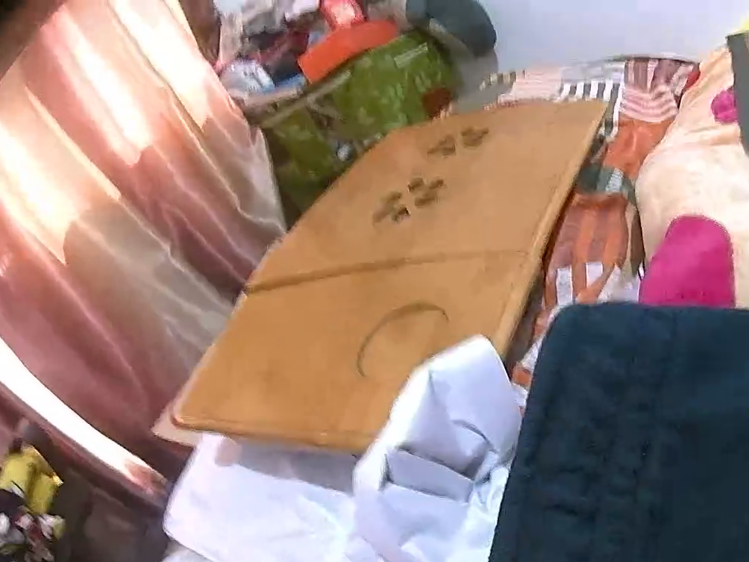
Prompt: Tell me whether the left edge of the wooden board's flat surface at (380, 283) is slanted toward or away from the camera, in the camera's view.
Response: Away

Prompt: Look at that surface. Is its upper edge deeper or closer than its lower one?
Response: Deeper

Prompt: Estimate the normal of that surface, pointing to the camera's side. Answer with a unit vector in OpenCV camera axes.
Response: [-0.48, -0.71, -0.51]

